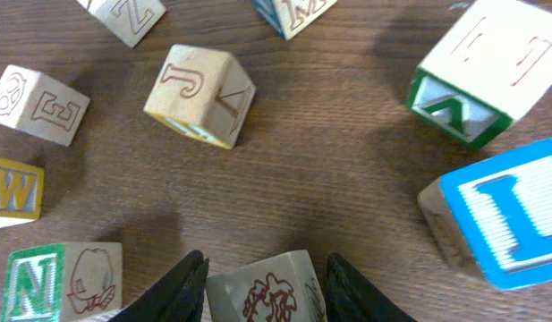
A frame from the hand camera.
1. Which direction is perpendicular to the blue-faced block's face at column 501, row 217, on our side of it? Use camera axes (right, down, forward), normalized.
[-0.25, -0.28, -0.93]
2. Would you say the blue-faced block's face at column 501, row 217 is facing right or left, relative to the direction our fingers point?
left
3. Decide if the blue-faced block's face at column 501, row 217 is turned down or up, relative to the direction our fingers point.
up
